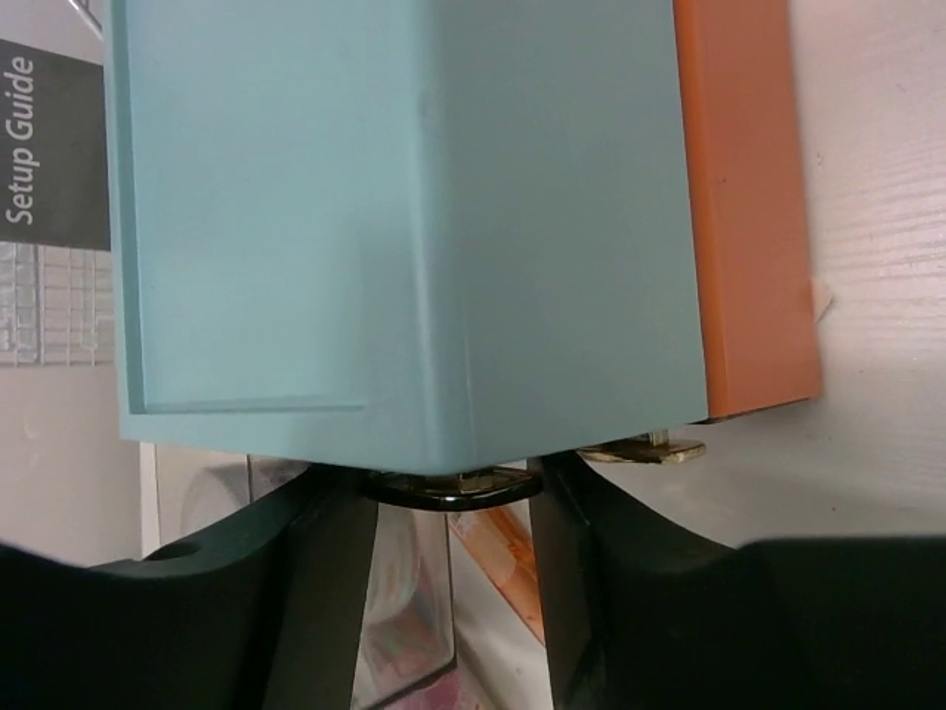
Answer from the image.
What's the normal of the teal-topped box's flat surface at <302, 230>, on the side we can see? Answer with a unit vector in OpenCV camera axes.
x=-0.74, y=0.01, z=-0.67
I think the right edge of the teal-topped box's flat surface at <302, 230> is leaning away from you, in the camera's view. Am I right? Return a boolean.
false
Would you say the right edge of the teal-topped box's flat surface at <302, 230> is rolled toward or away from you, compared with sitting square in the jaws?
toward
